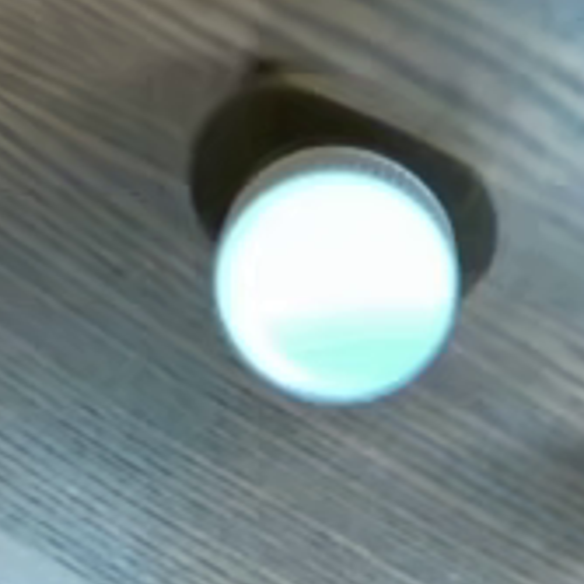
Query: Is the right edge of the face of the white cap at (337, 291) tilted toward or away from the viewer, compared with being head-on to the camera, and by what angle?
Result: 0°.
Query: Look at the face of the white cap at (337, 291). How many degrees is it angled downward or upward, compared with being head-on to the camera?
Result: 14° down.
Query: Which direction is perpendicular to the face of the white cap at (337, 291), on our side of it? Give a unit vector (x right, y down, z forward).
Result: [-0.04, 0.24, -0.97]
